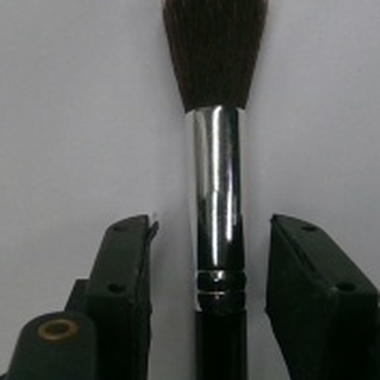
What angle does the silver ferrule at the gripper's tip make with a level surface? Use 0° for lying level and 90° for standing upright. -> 1°
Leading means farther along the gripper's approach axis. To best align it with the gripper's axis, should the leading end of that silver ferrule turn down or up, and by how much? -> turn it 70° down
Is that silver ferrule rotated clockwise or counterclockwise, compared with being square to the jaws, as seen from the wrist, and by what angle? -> 2° counterclockwise
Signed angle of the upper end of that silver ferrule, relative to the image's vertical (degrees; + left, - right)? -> 3
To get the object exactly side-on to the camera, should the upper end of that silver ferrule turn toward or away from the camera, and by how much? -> turn it 5° toward the camera
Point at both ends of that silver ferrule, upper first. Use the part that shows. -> column 212, row 107 and column 222, row 312
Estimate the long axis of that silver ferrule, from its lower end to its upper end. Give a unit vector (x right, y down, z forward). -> [-0.05, -0.99, 0.12]
